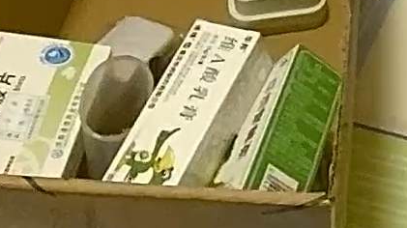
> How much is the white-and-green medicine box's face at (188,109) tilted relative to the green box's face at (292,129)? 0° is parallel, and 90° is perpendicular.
48 deg.
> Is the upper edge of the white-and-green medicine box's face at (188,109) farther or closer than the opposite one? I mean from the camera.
Farther.
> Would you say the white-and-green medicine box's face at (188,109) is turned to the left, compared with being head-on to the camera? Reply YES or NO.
YES
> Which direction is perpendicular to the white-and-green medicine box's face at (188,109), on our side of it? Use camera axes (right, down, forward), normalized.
x=-0.36, y=-0.51, z=-0.79
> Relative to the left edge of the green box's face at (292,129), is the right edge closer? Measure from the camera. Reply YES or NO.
NO
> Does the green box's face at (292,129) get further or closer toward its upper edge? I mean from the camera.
Further.
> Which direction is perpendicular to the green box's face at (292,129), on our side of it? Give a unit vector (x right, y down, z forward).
x=0.45, y=-0.40, z=-0.80
